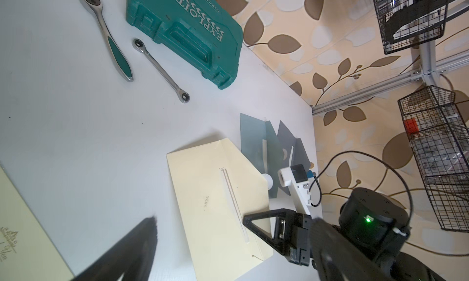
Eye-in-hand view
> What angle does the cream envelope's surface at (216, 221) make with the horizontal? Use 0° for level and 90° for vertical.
29 deg
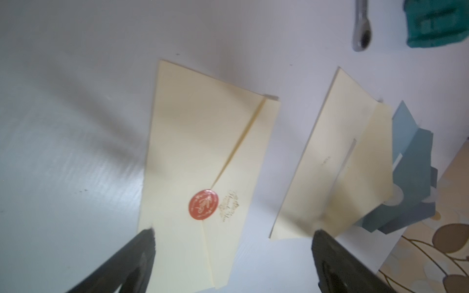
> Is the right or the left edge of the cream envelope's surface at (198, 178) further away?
the right edge
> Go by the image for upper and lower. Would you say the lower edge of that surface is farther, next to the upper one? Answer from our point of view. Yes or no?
yes
